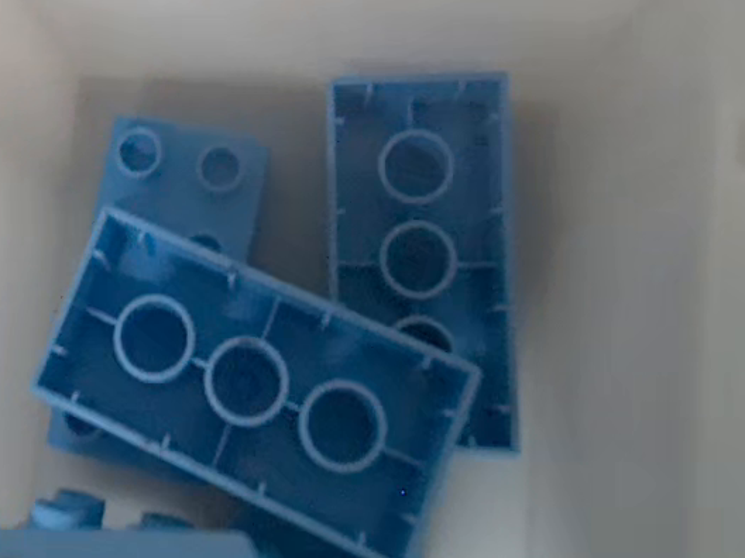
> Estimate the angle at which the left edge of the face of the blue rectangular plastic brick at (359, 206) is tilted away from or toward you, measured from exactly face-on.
away by 3 degrees
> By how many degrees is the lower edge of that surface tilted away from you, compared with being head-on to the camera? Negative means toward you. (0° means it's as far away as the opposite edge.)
-4
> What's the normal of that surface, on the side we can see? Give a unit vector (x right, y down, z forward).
[-0.04, 0.00, -1.00]
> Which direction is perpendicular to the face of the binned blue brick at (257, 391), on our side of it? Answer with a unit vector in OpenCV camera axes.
[0.07, -0.17, -0.98]
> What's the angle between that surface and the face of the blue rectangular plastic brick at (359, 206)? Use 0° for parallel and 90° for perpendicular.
12 degrees
